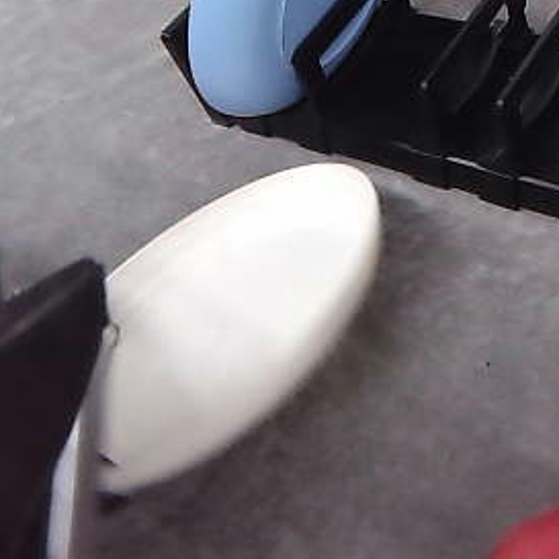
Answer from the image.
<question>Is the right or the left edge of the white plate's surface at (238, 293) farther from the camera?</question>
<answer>The left edge.</answer>
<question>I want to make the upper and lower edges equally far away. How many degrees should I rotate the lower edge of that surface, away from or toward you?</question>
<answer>Turn it away from me by 43°.</answer>
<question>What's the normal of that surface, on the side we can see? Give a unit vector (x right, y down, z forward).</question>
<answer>(-0.32, -0.65, -0.69)</answer>
